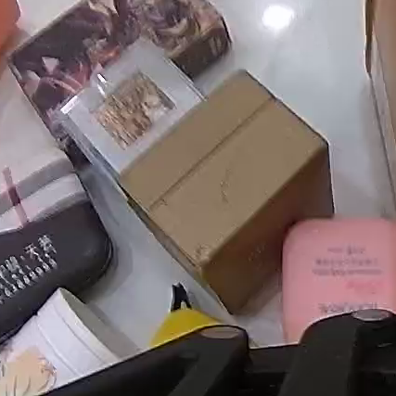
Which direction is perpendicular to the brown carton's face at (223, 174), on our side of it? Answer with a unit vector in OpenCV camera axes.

x=-0.20, y=-0.37, z=-0.91

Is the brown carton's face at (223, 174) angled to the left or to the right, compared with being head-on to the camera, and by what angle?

10 deg left

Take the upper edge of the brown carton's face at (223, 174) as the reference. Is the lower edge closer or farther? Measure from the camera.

Closer

